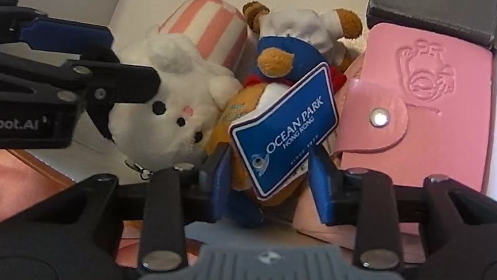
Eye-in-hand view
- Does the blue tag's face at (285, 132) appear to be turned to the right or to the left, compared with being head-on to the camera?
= To the right.
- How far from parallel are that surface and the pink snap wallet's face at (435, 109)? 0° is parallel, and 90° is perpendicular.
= 44°.
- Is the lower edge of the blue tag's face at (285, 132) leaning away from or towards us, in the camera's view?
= Away from us.
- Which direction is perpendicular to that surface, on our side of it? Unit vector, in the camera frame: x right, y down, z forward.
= [0.43, 0.28, -0.86]
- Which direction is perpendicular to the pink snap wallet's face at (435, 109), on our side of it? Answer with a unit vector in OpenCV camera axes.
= [-0.18, -0.15, -0.97]
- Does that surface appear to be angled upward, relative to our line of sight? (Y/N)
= Y
